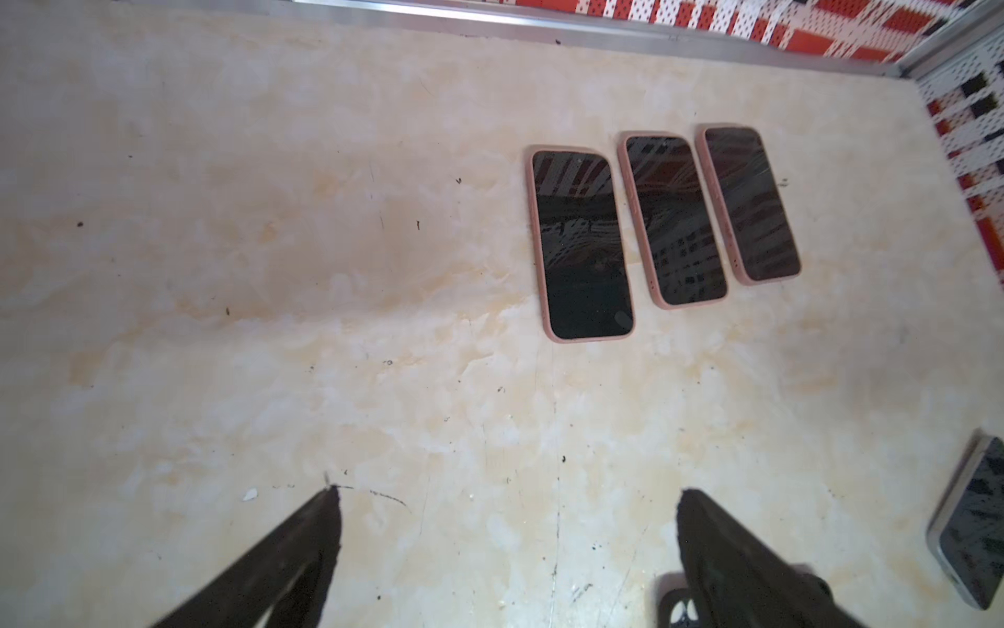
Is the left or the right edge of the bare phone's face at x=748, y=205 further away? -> right
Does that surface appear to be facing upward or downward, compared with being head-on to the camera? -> up
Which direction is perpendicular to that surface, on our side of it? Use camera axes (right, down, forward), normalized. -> (0.20, -0.20, -0.96)
